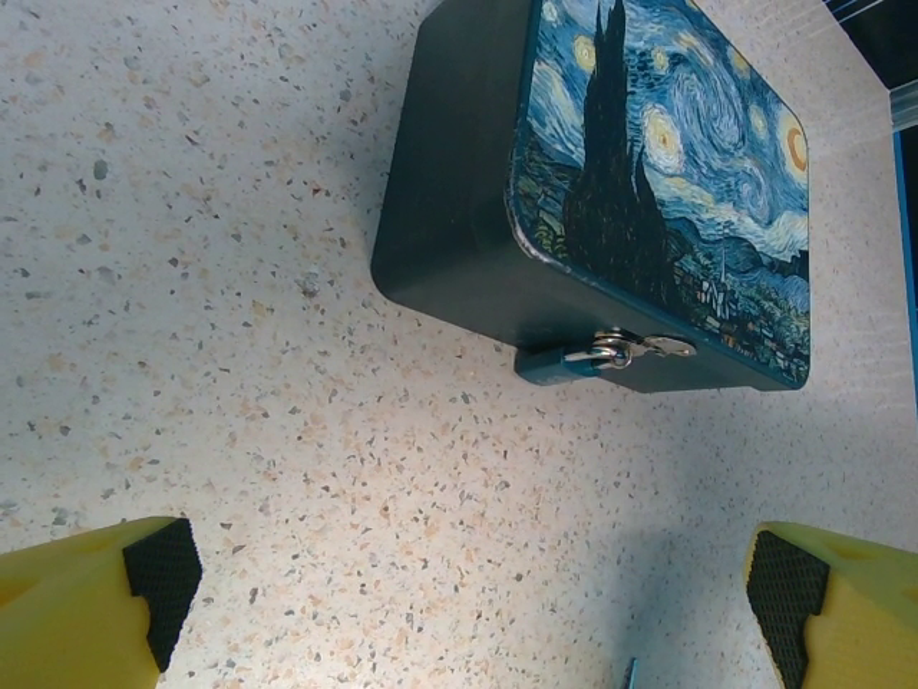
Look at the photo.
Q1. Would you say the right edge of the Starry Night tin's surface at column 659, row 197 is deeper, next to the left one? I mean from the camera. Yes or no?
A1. yes

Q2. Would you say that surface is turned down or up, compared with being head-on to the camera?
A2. up

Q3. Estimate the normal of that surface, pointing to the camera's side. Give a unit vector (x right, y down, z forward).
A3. (0.60, -0.11, -0.79)

